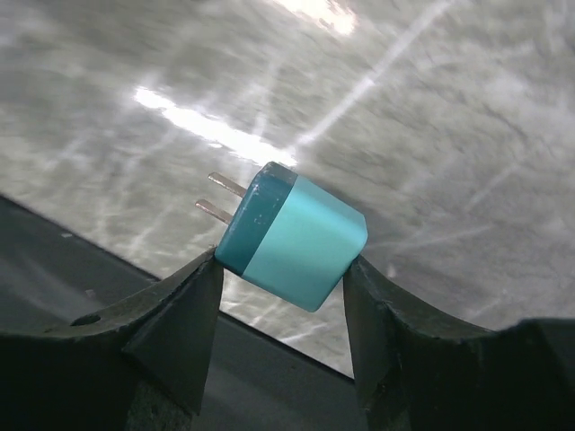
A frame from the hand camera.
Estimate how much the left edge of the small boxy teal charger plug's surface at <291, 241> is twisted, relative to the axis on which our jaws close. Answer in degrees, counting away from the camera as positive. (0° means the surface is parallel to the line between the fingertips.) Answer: 3
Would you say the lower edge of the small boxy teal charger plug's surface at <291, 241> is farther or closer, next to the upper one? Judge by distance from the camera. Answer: farther
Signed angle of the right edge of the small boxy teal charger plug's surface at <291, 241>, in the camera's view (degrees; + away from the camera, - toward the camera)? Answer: -4
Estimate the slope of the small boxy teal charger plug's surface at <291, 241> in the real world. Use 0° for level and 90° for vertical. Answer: 10 degrees
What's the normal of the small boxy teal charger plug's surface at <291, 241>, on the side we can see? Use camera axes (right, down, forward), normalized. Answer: (-0.08, 0.33, -0.94)
